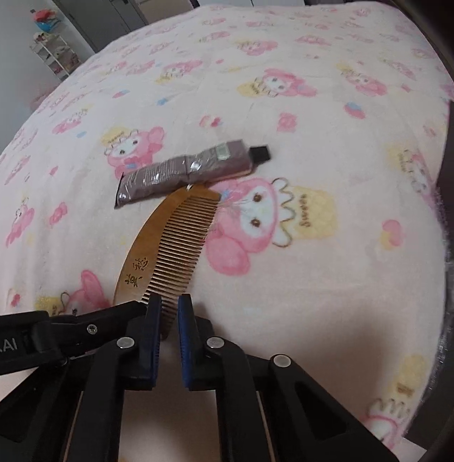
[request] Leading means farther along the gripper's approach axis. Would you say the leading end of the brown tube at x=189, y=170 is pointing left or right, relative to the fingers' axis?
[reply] Left
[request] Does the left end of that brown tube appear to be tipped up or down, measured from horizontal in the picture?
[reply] Down
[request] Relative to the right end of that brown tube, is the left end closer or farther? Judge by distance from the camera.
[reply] Farther
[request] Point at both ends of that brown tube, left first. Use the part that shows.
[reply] x=109, y=195 and x=269, y=152
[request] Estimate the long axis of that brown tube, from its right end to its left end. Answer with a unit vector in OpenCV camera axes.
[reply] x=-0.98, y=0.17, z=0.13
